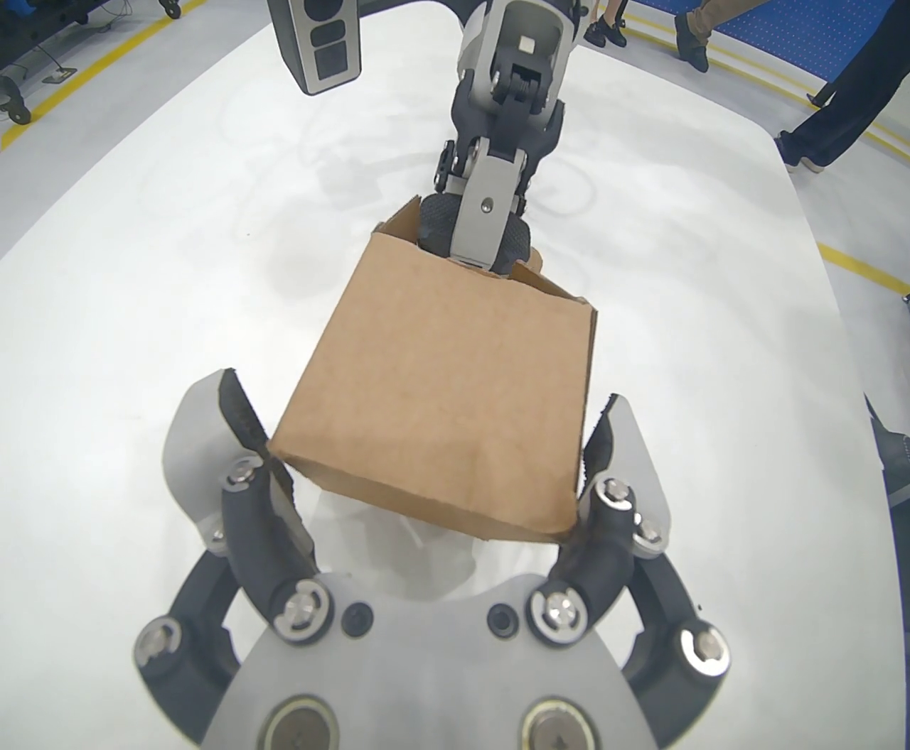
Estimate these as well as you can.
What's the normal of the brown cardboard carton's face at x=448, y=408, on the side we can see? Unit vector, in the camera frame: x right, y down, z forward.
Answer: [0.14, -0.39, -0.91]
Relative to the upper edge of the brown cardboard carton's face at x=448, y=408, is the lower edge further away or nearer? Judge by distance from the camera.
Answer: nearer
